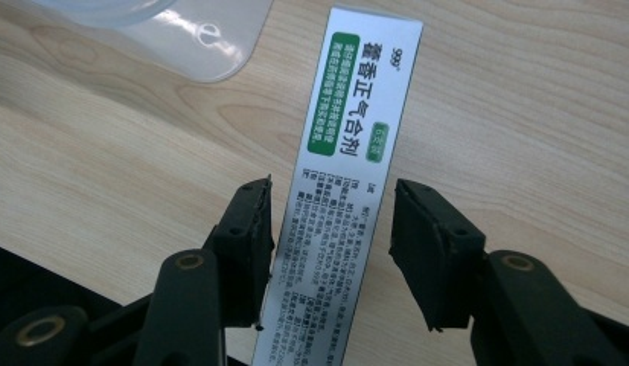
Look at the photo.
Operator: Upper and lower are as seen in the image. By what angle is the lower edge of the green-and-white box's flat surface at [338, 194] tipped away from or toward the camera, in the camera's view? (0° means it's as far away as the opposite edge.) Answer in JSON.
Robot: {"direction": "away", "degrees": 6}
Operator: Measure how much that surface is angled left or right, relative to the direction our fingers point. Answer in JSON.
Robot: {"direction": "left", "degrees": 7}
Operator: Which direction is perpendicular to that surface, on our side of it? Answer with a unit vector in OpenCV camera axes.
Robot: (-0.08, 0.07, -0.99)
